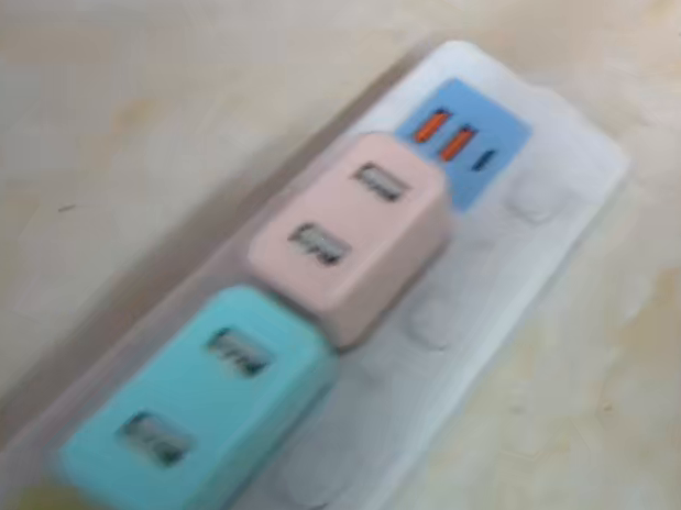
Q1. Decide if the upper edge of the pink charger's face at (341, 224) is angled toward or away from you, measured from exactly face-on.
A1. Away from me

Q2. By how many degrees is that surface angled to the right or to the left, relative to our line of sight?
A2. To the left by 8 degrees

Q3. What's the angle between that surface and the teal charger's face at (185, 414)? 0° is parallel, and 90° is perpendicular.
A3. 5 degrees

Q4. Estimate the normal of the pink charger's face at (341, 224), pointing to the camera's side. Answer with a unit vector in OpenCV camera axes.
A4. x=-0.13, y=-0.30, z=-0.95

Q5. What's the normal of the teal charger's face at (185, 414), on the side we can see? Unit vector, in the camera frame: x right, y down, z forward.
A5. x=-0.05, y=-0.26, z=-0.97

